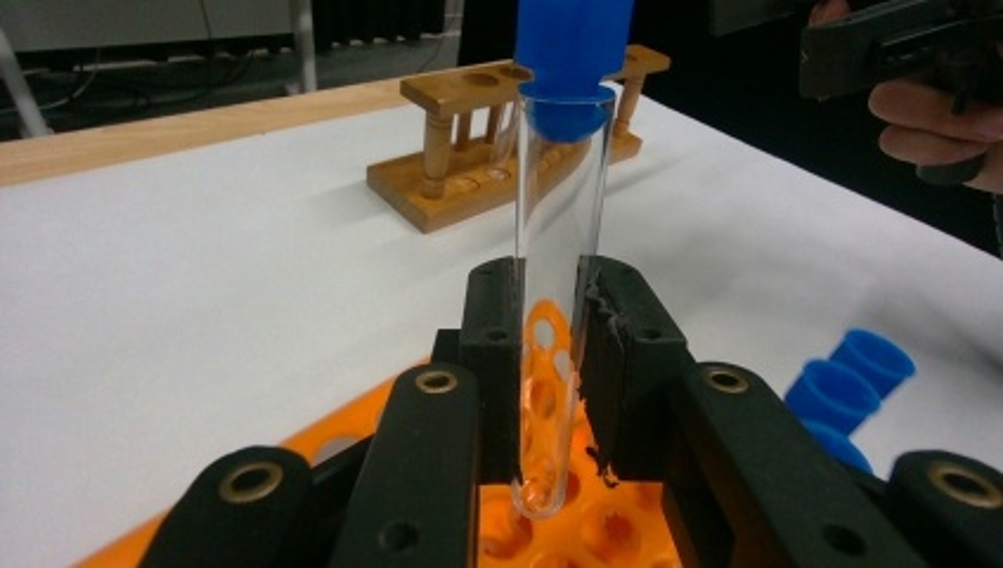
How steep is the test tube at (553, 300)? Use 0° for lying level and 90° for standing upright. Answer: 76 degrees
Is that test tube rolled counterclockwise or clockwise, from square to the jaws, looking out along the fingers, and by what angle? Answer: clockwise by 1 degree
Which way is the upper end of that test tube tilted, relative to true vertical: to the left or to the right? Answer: to the left
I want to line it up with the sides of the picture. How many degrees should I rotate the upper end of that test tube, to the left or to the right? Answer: turn it to the left by 4 degrees
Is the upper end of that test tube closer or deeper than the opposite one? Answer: closer
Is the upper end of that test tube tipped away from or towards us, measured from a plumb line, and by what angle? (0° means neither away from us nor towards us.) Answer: away from us by 8 degrees
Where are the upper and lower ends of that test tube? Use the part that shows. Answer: (568, 87) and (537, 517)
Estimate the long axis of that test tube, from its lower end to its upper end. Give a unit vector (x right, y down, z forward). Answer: [0.01, -0.86, -0.50]
